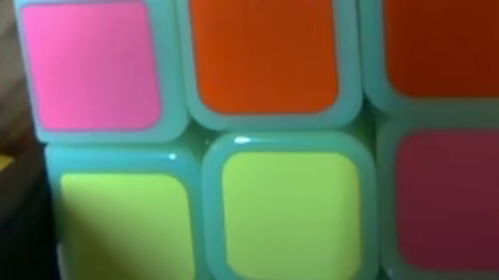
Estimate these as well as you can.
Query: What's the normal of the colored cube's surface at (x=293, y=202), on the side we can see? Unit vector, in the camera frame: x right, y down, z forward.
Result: [-0.20, 0.45, -0.87]
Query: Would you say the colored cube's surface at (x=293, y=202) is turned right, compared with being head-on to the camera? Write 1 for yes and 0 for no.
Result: 0
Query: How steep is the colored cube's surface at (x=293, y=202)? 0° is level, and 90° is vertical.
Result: 6°
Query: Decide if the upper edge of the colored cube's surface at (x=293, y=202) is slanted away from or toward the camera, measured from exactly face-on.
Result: Toward the camera
